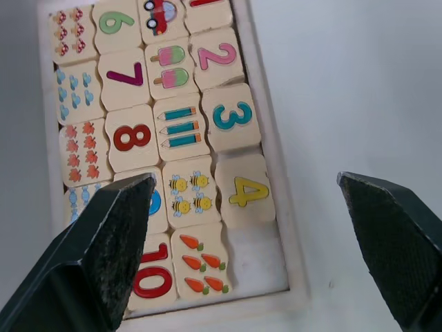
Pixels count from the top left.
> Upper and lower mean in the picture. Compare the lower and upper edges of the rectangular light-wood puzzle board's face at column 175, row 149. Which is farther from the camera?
upper
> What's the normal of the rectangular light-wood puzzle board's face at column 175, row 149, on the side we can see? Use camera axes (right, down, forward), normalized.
x=-0.06, y=-0.13, z=-0.99
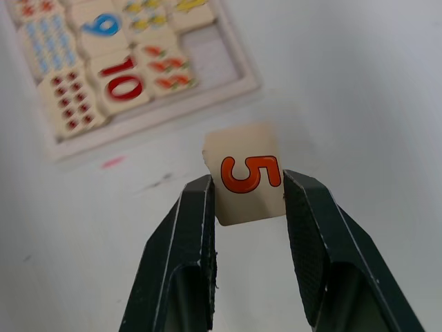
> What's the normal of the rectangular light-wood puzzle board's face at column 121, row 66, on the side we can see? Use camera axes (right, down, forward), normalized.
x=0.13, y=-0.11, z=-0.98
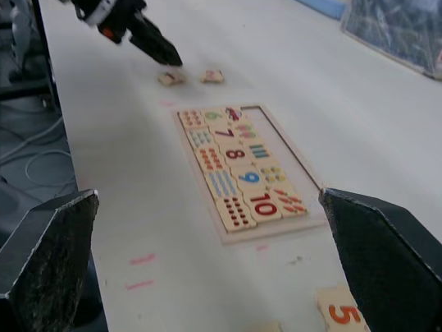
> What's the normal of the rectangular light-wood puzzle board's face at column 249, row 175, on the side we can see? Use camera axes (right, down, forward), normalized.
x=0.16, y=-0.73, z=-0.67
